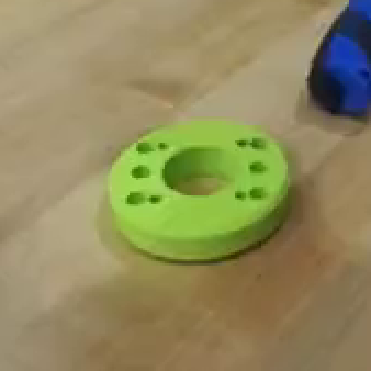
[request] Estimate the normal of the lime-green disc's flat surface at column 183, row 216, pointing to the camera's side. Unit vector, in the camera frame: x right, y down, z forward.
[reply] (-0.09, -0.74, -0.67)
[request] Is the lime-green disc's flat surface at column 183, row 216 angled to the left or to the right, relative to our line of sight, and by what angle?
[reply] 7° left
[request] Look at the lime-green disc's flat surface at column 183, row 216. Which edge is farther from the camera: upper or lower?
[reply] upper
